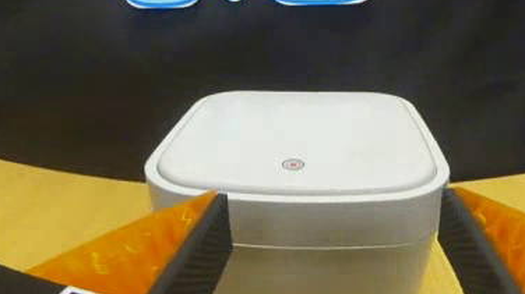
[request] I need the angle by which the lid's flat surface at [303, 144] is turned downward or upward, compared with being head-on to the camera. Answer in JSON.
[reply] {"direction": "up", "degrees": 62}
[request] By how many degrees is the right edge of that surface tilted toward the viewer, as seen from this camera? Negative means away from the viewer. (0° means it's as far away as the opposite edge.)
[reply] 5
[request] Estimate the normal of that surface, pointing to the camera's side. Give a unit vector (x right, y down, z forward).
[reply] x=-0.07, y=-0.88, z=-0.48
